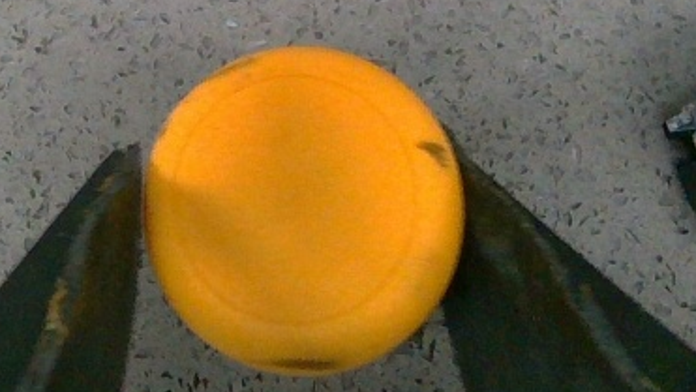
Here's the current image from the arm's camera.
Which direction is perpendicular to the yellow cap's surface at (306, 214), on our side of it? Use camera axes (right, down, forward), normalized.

[0.04, -0.16, -0.99]

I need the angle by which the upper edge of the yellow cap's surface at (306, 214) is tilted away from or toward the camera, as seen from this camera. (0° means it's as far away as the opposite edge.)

8° away

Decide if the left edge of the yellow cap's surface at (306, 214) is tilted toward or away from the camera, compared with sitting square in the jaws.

Away

